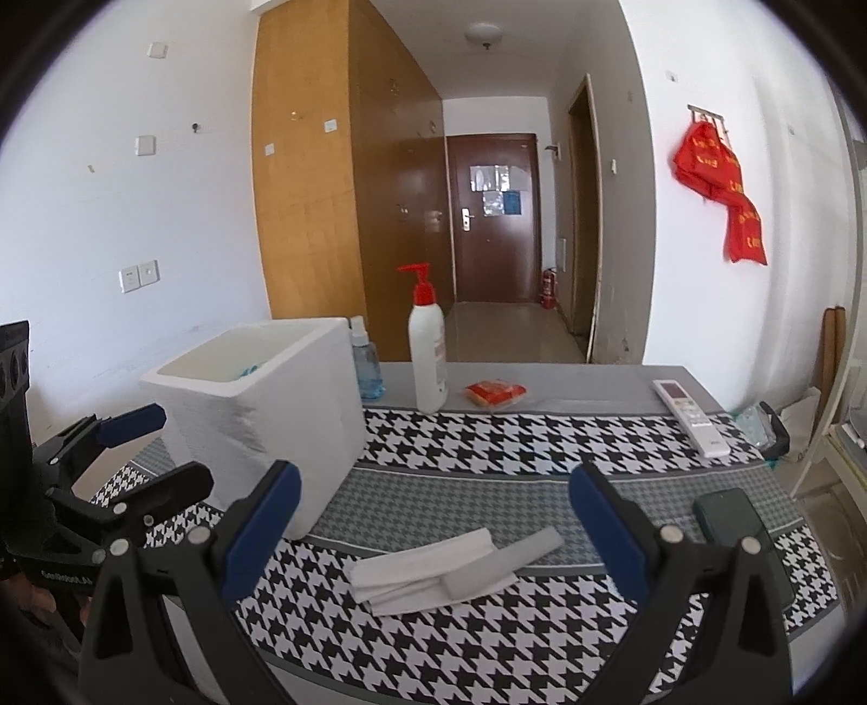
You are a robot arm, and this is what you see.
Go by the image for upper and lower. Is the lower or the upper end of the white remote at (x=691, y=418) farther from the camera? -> The upper end.
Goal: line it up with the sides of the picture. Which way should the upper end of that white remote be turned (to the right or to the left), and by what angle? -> Turn it 36 deg to the right.
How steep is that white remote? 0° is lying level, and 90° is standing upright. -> 0 deg.
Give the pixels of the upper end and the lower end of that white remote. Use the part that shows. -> (x=657, y=376) and (x=721, y=462)
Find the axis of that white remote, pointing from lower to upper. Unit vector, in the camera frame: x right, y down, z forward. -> (0.18, -0.38, 0.90)
